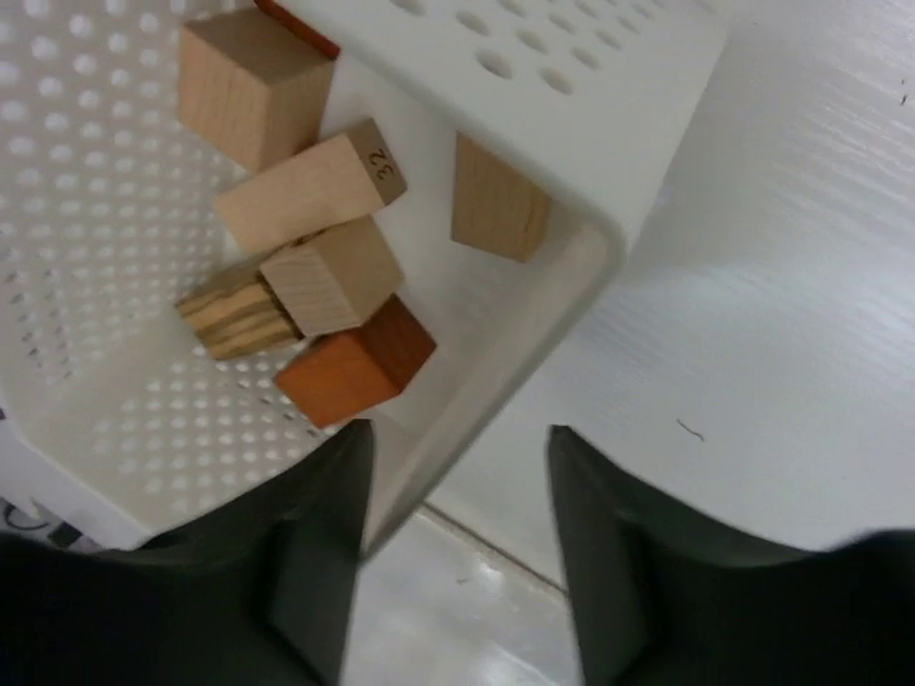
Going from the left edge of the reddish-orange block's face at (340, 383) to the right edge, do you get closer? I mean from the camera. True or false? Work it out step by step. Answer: Normal (right, down, forward): (-0.33, 0.56, -0.76)
Result: true
